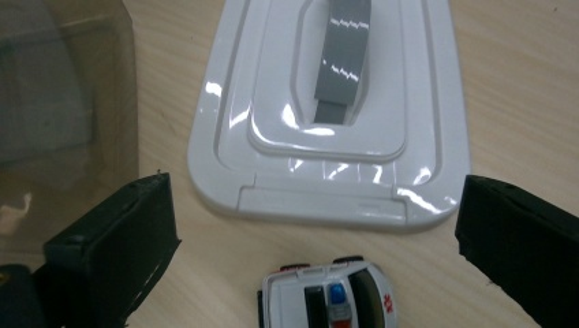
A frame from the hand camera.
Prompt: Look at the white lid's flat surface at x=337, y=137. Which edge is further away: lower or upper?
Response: the upper edge

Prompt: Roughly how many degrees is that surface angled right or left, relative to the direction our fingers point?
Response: 5° left

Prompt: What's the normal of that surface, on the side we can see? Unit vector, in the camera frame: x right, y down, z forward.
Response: x=-0.05, y=-0.41, z=-0.91

